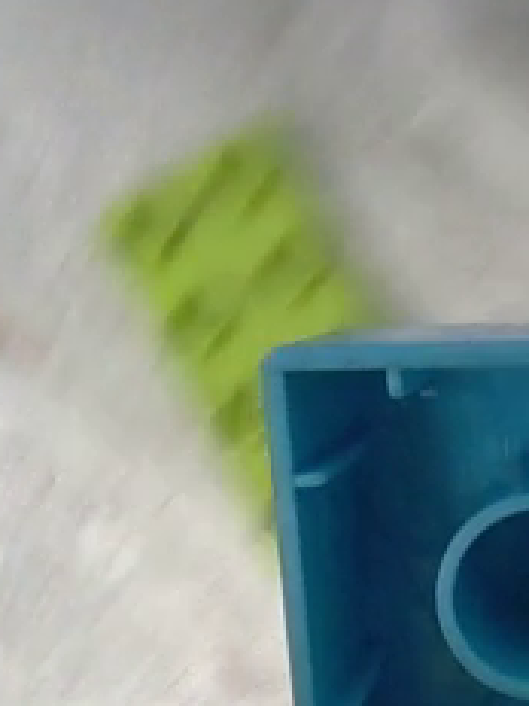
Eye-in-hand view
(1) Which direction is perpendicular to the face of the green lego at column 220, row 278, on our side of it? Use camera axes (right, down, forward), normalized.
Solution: [-0.27, -0.09, -0.96]
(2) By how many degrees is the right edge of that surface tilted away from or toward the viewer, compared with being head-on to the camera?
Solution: Toward by 18°.
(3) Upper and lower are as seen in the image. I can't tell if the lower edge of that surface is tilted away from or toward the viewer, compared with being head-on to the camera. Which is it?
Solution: Toward.
